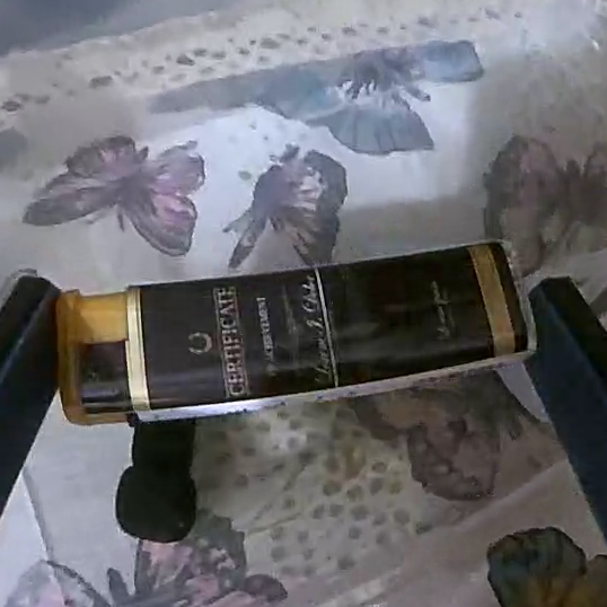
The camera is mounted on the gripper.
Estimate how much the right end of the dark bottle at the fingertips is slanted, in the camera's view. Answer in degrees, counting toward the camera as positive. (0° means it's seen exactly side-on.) -4
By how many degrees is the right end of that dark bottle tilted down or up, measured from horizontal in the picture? 8° up
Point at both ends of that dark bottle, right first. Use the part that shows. x=528, y=295 and x=52, y=365
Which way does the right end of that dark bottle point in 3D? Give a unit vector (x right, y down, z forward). [0.99, -0.15, 0.08]
